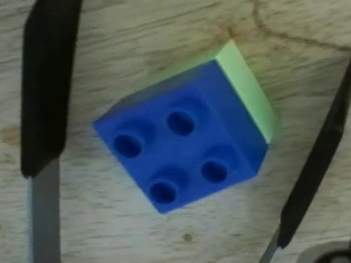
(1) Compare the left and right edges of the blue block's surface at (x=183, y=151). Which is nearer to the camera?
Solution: Right
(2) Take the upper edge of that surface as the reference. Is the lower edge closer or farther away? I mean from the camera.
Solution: Farther away
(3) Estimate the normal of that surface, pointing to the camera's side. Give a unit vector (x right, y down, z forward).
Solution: (-0.27, 0.42, -0.87)
